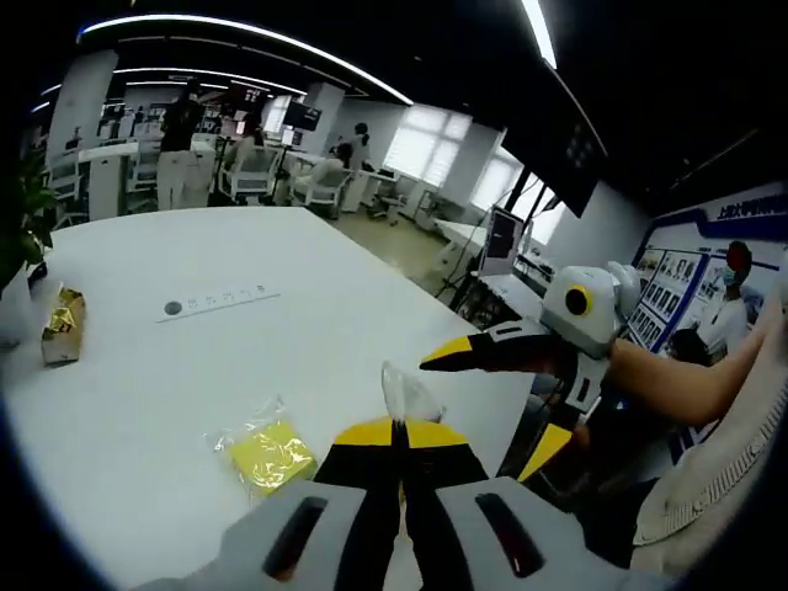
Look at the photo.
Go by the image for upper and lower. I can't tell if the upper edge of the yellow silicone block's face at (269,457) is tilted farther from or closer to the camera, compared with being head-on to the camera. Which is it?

Farther

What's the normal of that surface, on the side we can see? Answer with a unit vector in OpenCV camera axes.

[0.34, -0.82, -0.47]

